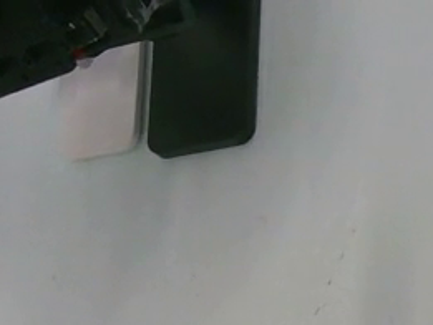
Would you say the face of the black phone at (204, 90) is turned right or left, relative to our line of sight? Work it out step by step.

Normal (right, down, forward): (-0.62, -0.33, -0.71)
Result: left

